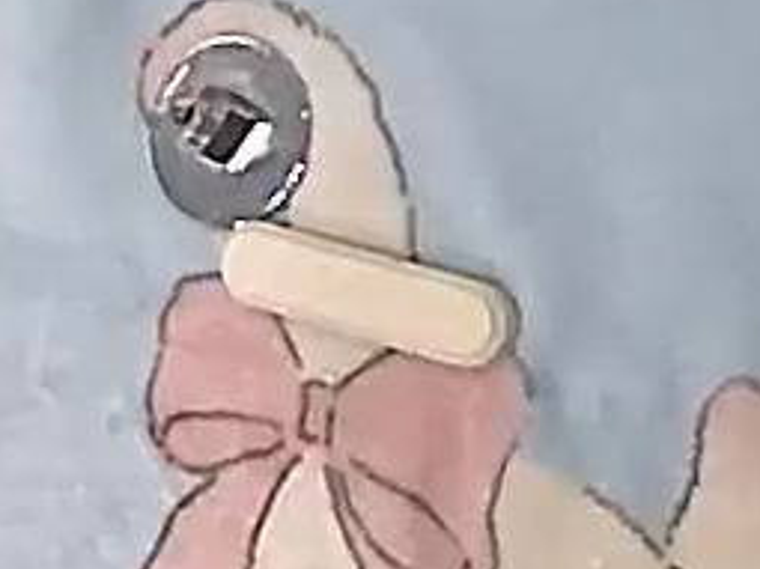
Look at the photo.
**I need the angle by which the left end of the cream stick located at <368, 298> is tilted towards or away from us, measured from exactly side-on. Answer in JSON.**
{"direction": "away", "degrees": 24}

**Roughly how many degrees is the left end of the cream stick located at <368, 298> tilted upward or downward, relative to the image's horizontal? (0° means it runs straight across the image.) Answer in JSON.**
{"direction": "up", "degrees": 16}

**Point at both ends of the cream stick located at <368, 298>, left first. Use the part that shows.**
<221, 254> and <515, 339>

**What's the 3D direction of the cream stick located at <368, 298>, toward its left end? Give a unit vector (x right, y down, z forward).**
x=-0.89, y=-0.23, z=0.39

